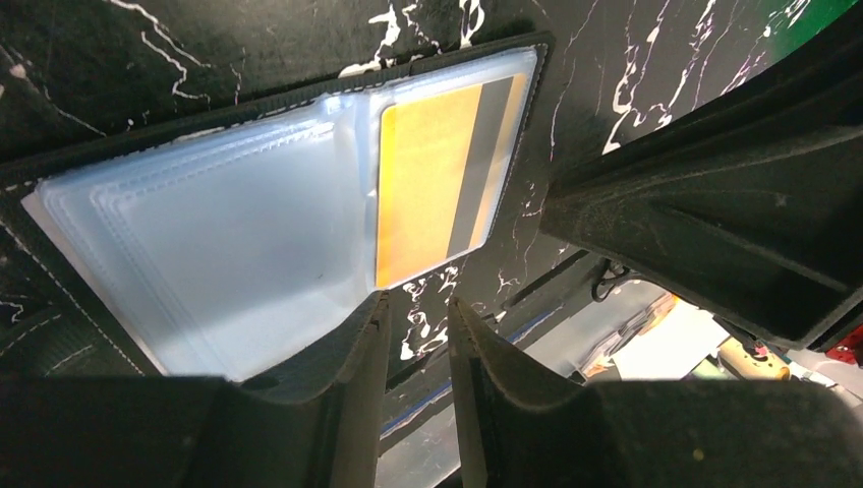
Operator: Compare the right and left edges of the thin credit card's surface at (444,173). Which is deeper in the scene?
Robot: right
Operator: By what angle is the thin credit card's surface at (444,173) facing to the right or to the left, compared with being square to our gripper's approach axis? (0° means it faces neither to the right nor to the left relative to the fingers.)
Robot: right by 34 degrees
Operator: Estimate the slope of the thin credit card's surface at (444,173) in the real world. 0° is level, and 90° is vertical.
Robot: 2 degrees
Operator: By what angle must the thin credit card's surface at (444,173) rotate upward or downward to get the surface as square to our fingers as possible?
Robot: turn it up by 1 degree
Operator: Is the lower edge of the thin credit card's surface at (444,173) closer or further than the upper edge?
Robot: further
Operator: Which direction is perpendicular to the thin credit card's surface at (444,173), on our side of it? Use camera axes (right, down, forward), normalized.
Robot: (0.56, 0.64, -0.52)
